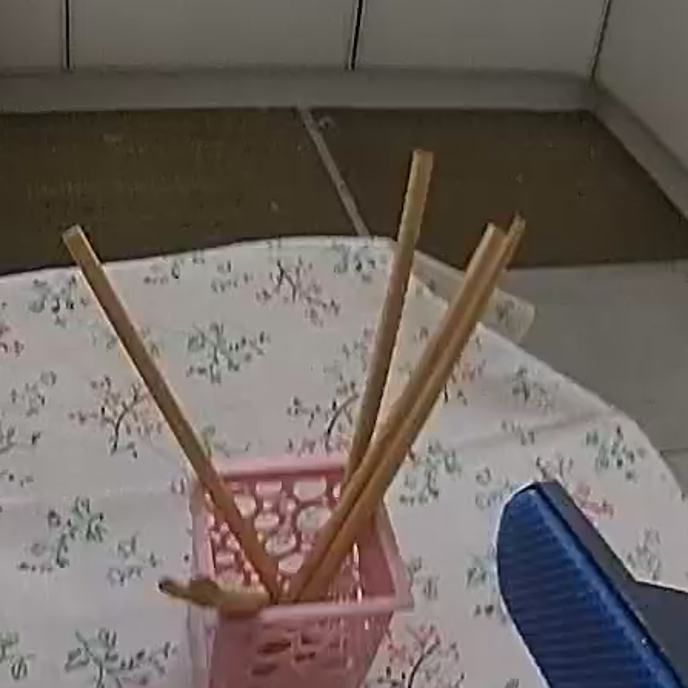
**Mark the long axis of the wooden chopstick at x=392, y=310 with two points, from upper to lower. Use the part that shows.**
x=424, y=150 and x=353, y=470

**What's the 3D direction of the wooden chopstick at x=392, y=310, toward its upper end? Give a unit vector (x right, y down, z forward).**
x=0.22, y=-0.97, z=-0.03

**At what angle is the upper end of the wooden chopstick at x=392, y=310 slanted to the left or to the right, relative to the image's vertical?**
13° to the right

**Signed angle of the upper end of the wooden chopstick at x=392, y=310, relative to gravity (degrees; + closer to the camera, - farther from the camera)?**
-39

